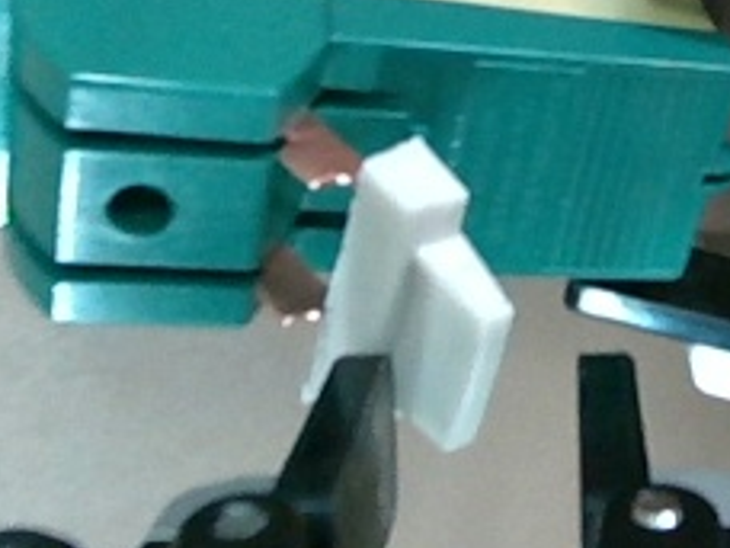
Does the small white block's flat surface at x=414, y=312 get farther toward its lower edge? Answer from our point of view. yes
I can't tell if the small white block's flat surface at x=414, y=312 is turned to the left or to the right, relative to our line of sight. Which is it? to the left
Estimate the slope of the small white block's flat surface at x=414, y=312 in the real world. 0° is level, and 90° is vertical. 50°
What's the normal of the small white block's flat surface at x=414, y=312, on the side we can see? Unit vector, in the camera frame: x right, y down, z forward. (-0.71, 0.34, -0.61)
